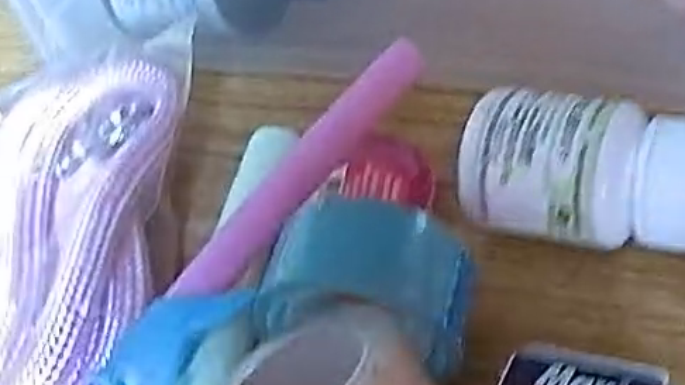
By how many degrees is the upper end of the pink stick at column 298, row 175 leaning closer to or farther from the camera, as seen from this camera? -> 13 deg farther from the camera
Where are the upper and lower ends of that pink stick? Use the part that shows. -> column 418, row 50 and column 184, row 304
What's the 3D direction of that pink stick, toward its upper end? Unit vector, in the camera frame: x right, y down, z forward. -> [0.66, -0.72, 0.23]
